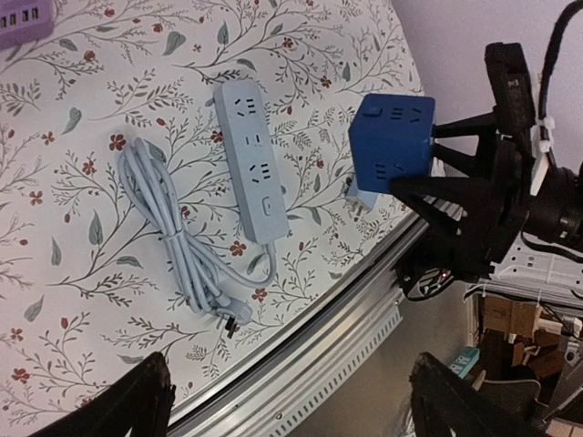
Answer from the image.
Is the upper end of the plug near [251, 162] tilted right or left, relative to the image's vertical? left
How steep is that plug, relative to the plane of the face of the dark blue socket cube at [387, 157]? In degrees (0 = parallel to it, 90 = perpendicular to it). 26°
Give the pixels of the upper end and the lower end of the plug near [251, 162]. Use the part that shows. [234, 80] and [268, 243]
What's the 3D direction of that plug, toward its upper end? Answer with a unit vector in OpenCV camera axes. [-0.19, -0.96, -0.22]
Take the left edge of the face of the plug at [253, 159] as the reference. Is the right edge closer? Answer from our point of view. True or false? false
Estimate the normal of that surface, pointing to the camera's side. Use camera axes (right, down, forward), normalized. [0.58, 0.06, -0.81]
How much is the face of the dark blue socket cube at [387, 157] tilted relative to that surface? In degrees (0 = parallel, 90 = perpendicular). 78°
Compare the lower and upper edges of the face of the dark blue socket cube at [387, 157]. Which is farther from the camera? lower
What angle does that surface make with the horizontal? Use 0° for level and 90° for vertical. 78°
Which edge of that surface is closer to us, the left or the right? right
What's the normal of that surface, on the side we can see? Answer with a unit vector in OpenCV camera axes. [-0.49, 0.68, -0.55]
